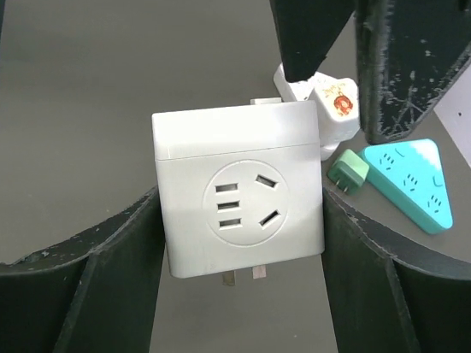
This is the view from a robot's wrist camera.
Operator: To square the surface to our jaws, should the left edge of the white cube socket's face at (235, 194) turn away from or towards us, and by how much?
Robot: turn it away from us by 9°
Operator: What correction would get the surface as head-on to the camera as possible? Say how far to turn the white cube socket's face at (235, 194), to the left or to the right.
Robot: turn it to the left by 7°
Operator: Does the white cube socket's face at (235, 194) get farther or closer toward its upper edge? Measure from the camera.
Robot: closer
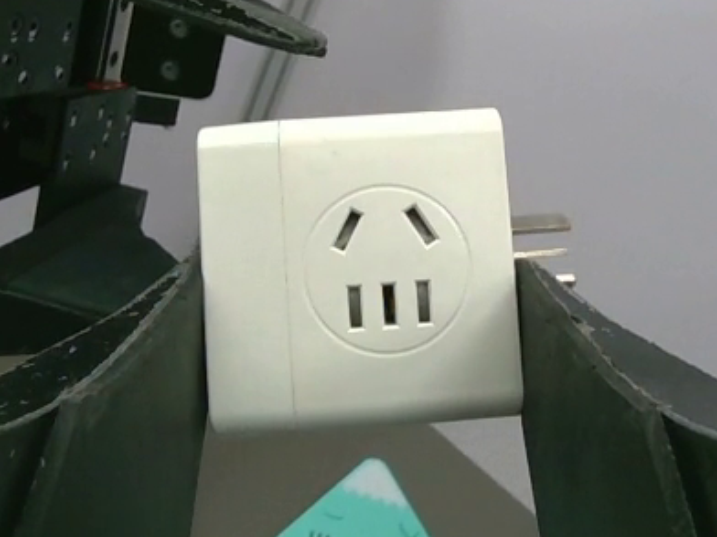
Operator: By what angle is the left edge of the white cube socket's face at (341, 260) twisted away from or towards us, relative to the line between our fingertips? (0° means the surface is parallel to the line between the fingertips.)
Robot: towards us by 4°
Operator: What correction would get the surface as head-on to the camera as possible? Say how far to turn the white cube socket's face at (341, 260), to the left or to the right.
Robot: turn it to the left by 2°
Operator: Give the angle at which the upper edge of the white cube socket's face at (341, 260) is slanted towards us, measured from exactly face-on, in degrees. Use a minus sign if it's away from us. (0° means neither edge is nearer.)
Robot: 1
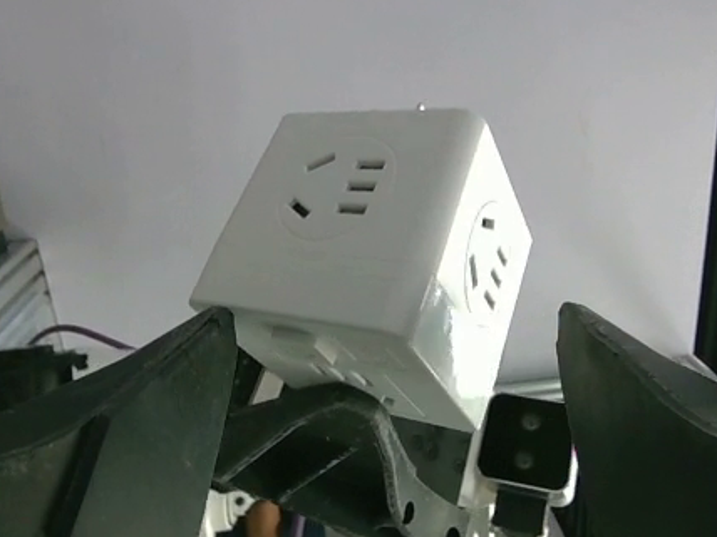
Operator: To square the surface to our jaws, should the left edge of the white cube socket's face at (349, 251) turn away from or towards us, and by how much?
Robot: turn it towards us by 20°
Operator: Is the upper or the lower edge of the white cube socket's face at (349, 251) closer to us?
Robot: the lower edge
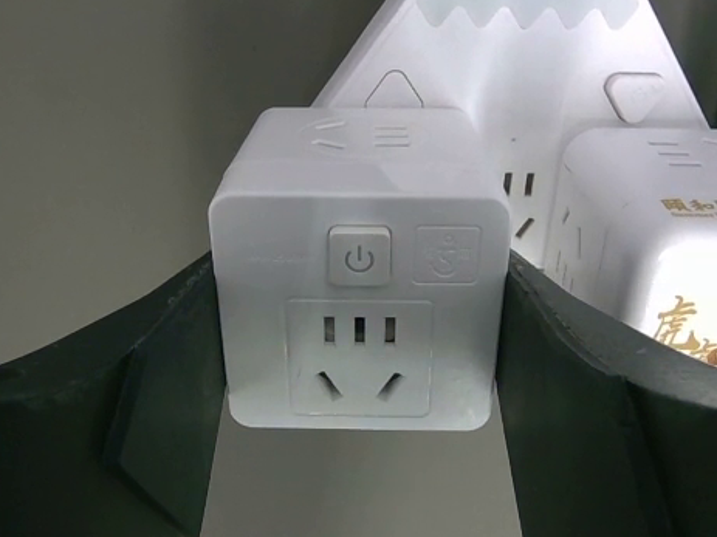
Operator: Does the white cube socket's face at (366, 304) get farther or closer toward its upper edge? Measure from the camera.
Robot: closer
